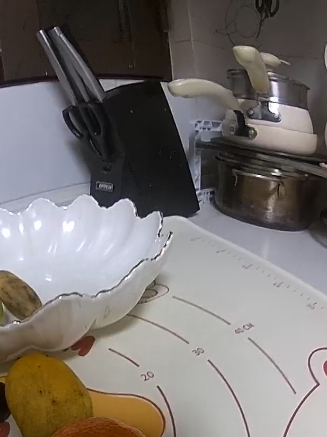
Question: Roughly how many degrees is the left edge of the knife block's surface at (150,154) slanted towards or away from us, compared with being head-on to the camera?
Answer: towards by 40 degrees

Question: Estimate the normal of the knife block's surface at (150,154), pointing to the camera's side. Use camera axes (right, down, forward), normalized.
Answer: [0.66, 0.24, -0.71]

